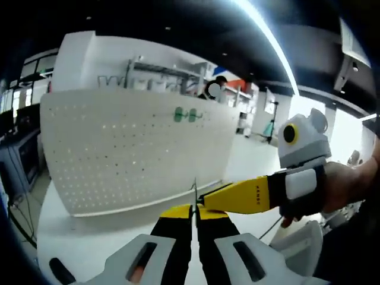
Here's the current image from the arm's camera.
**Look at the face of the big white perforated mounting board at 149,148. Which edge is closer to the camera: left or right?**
Left

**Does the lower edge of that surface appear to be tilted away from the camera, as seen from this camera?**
Yes

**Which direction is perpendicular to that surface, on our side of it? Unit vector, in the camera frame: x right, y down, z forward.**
(0.59, 0.32, -0.74)

